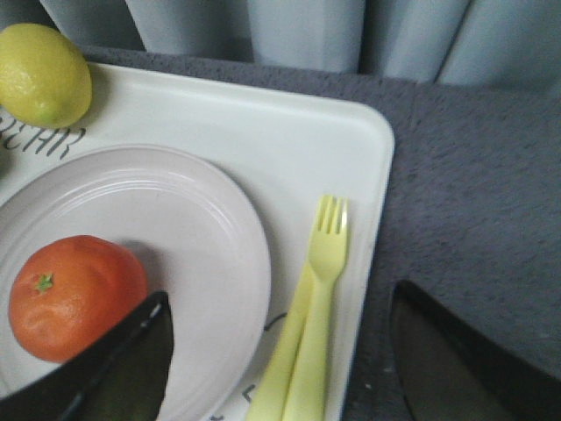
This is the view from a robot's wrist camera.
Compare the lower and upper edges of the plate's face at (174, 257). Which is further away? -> Upper.
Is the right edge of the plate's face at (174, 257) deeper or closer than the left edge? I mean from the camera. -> Closer.
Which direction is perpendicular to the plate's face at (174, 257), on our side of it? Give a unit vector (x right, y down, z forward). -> (-0.11, -0.44, -0.89)
